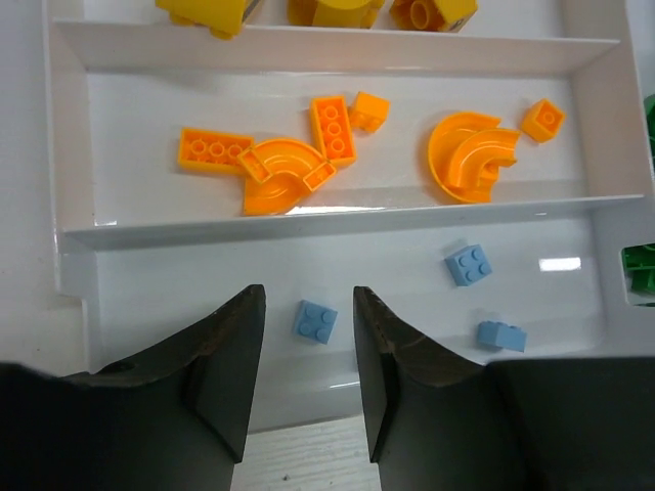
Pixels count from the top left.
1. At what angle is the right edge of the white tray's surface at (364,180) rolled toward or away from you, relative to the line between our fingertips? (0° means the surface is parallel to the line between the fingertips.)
12° away from me.
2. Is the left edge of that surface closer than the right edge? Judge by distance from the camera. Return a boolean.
True
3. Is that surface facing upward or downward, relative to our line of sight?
Upward.
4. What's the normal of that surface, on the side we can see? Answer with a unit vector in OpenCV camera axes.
[0.20, -0.09, -0.98]
